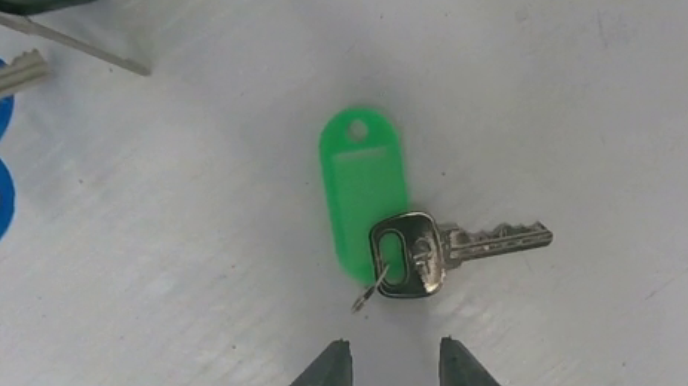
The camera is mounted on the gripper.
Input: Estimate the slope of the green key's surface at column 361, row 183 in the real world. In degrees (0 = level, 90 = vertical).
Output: 2°.
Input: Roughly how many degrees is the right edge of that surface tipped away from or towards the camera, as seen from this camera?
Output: 2° away from the camera.
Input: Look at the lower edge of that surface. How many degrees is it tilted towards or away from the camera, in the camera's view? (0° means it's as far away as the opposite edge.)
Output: 1° away from the camera.
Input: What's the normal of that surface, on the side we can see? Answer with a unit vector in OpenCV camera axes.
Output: [0.01, 0.03, -1.00]
